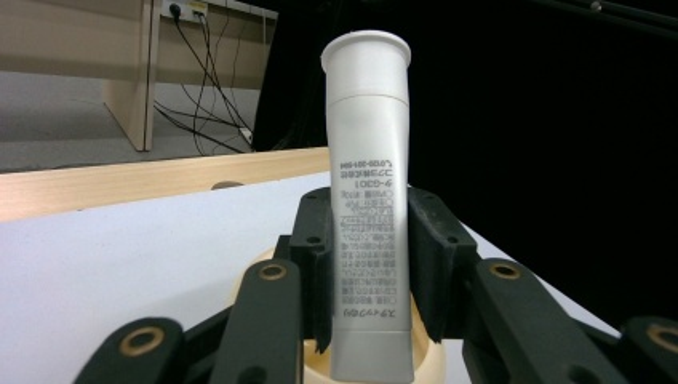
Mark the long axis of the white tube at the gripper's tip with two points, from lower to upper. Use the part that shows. <373, 381> and <365, 30>
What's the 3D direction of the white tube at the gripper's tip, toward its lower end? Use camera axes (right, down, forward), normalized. [0.01, 0.98, -0.18]
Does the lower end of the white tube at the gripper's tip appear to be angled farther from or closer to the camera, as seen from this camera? closer to the camera
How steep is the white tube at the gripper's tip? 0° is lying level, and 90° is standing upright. 46 deg
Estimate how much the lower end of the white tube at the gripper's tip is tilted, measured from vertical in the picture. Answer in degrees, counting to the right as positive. 1
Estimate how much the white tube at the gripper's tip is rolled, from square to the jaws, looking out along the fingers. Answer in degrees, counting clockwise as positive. 0
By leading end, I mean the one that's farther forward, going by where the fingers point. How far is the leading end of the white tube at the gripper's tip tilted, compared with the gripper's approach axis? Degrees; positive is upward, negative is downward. 62
